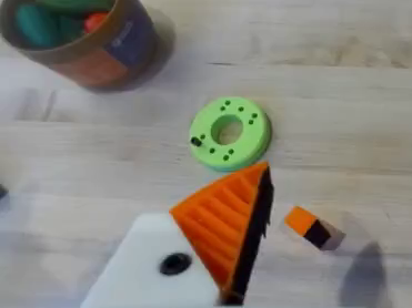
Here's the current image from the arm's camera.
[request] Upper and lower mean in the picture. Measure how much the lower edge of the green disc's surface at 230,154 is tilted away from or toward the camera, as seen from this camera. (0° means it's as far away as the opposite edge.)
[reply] 23° toward.
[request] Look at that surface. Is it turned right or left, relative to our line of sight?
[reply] Left.
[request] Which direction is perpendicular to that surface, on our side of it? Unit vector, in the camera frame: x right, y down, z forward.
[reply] [-0.41, -0.36, -0.84]
